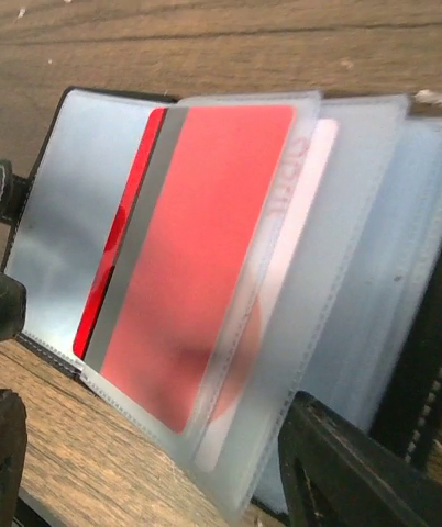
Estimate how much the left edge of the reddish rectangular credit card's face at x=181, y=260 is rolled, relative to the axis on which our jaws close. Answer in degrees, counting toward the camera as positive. -40
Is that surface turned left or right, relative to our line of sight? Left.
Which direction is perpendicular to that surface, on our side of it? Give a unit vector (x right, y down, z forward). [-0.52, -0.18, -0.84]
